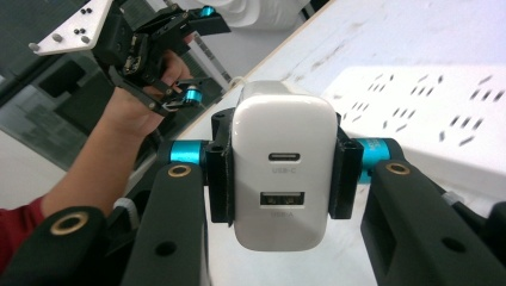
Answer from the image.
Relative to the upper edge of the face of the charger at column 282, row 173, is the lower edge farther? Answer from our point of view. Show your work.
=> Normal (right, down, forward): [-0.01, 0.29, -0.96]
Result: yes
